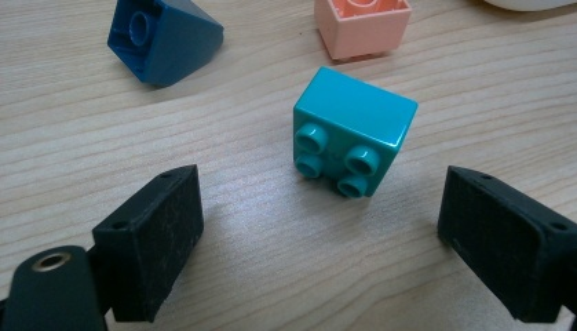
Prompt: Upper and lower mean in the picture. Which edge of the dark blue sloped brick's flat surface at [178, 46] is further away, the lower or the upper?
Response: Lower.

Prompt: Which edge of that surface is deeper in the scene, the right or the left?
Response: Right.

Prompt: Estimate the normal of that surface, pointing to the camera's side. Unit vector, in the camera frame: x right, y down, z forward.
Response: (0.66, 0.66, -0.35)

